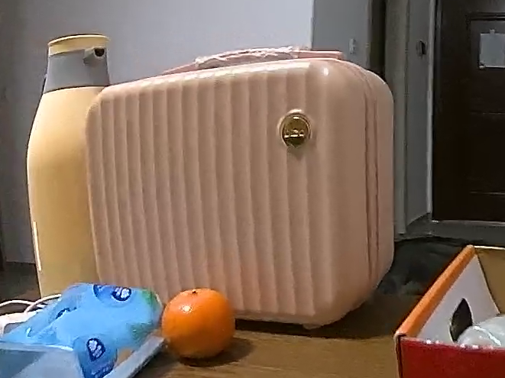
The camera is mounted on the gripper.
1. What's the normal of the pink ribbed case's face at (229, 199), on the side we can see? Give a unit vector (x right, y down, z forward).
x=-0.48, y=0.13, z=-0.87
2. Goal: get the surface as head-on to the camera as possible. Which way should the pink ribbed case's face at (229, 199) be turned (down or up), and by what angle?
turn it up by 10°
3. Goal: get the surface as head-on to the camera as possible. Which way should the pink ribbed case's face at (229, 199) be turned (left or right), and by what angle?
turn it right by 32°
